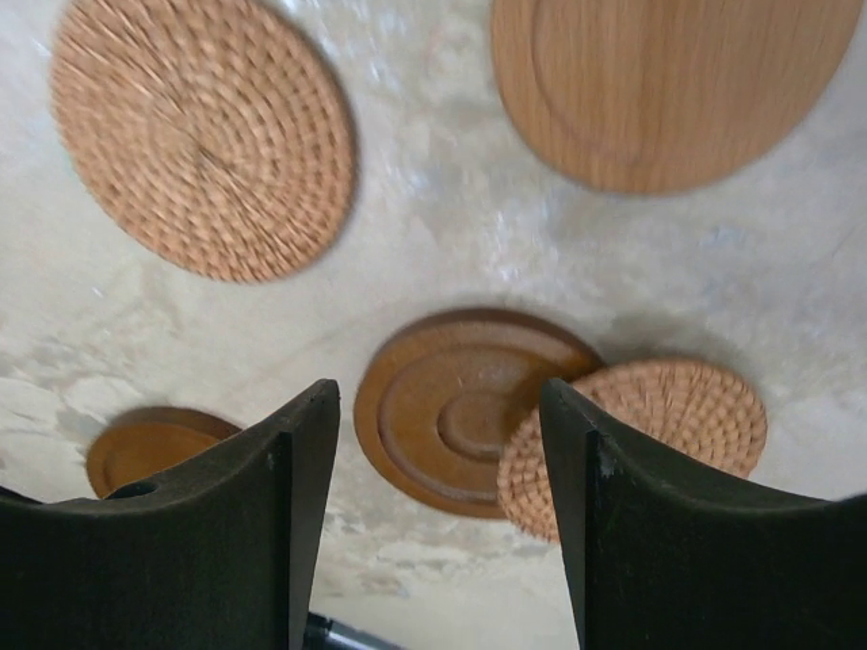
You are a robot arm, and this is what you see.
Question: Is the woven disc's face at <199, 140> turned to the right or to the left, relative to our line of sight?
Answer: Left.

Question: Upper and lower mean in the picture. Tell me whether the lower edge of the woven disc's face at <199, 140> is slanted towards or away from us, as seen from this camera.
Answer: Away.

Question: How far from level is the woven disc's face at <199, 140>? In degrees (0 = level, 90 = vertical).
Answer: 0°.

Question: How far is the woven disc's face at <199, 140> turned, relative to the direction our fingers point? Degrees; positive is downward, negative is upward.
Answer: -17

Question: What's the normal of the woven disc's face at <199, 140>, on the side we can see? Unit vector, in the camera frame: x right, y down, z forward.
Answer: (-0.14, 0.54, -0.83)

